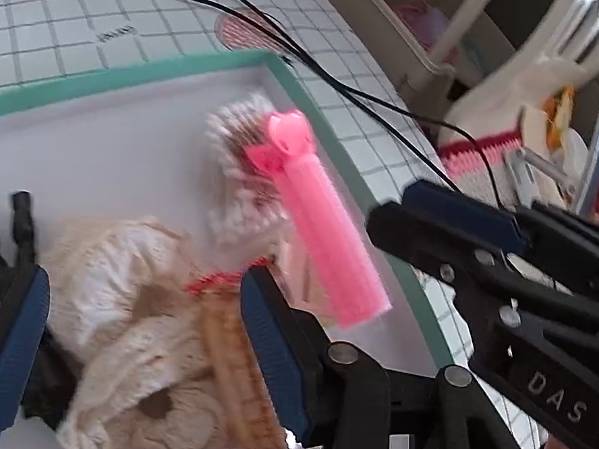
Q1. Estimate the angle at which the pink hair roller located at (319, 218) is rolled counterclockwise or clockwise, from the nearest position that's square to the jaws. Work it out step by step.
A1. Ends: upper (265, 117); lower (366, 321)
Axis, lower to upper (right, down, forward): [-0.44, -0.88, 0.17]
Fingers: [-0.36, -0.39, 0.85]
Result: 25° CCW

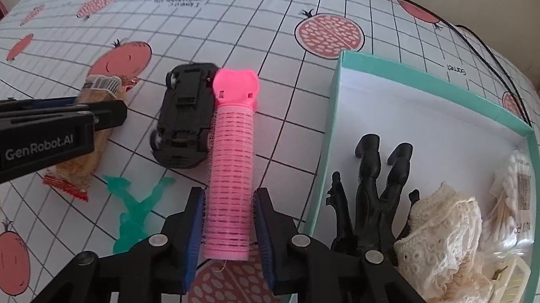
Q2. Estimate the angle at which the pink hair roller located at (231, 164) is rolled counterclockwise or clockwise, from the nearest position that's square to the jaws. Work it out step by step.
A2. Ends: upper (237, 69); lower (223, 259)
Axis, lower to upper (right, down, forward): [0.02, -0.95, 0.31]
Fingers: [-0.18, -0.34, 0.92]
Result: 6° CW

